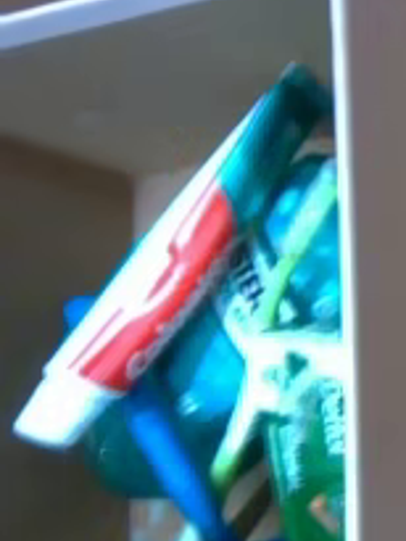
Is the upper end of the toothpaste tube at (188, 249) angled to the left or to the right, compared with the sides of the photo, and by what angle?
Right by 37 deg
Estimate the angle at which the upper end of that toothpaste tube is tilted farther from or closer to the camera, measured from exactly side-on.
Closer by 5 deg
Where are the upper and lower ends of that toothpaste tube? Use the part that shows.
(318, 78) and (40, 443)
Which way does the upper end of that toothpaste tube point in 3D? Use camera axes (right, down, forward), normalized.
[0.53, -0.85, -0.09]
